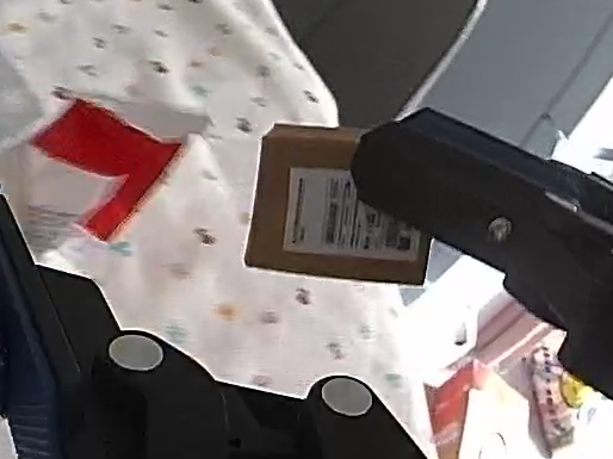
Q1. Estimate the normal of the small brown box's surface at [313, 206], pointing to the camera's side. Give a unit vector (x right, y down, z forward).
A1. x=-0.14, y=0.35, z=-0.93

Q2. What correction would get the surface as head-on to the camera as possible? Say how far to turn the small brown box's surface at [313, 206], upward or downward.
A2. Turn it up by 19 degrees

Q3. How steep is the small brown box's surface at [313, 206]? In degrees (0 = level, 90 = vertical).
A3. 75 degrees

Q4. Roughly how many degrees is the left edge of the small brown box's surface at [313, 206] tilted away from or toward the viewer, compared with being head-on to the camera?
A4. Away by 8 degrees

